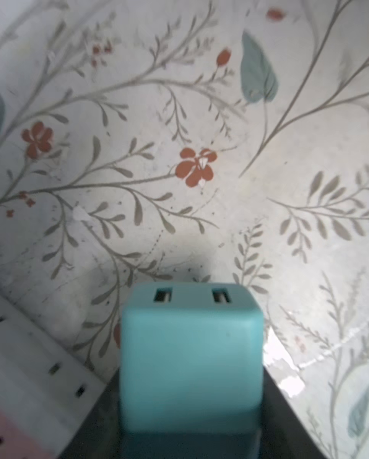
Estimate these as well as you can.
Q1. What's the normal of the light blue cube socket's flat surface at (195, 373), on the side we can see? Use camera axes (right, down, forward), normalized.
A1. (0.00, 0.05, -1.00)

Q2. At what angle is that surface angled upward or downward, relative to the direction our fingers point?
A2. Up by 24°

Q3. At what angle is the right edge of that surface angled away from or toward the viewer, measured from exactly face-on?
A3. Away by 3°

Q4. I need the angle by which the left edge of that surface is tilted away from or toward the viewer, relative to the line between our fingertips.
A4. 0°

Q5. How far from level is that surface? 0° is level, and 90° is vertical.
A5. 6°

